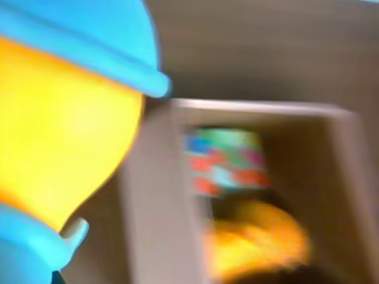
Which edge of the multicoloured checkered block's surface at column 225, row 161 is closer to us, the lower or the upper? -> The lower edge
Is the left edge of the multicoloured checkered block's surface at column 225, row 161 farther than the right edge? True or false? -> False
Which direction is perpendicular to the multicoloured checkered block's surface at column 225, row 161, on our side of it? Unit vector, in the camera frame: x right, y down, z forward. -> (0.62, -0.25, -0.74)
